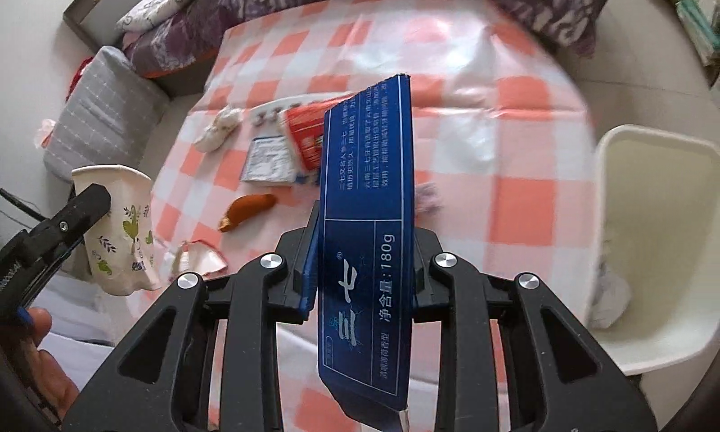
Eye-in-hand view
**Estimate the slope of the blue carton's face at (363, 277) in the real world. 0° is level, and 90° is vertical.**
22°.

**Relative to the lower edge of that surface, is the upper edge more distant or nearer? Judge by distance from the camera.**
Nearer.

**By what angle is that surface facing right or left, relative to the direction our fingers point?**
37° left.

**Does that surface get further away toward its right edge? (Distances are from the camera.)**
No.

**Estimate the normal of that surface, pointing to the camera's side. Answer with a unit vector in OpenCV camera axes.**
x=-0.57, y=0.07, z=-0.82

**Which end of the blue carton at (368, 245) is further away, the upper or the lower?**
Lower.

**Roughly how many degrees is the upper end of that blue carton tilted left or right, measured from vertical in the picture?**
2° right.

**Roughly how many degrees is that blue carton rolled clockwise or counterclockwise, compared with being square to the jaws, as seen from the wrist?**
2° clockwise.

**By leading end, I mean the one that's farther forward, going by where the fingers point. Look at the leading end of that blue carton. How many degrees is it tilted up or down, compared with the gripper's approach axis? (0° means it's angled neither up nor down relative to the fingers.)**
67° up.

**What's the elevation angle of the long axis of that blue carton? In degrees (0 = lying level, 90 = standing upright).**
21°.

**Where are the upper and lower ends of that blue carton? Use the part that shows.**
(373, 73) and (359, 411)

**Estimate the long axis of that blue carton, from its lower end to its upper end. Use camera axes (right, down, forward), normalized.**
x=0.04, y=-0.99, z=-0.13

